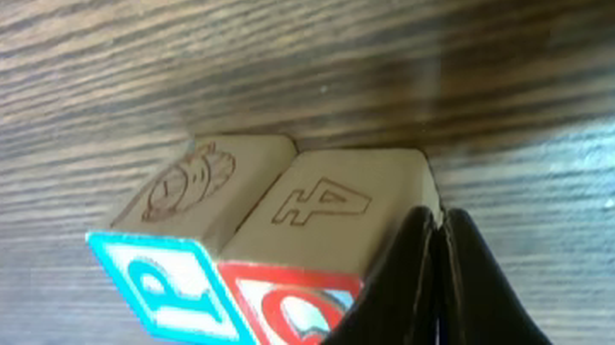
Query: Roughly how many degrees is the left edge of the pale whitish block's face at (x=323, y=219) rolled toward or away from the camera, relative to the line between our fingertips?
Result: away by 13°
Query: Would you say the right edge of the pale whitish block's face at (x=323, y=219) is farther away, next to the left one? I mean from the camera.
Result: no
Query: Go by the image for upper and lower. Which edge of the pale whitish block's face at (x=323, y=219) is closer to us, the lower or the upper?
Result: lower
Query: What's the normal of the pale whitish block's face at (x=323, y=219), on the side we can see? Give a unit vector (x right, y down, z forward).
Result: x=-0.32, y=-0.78, z=-0.53
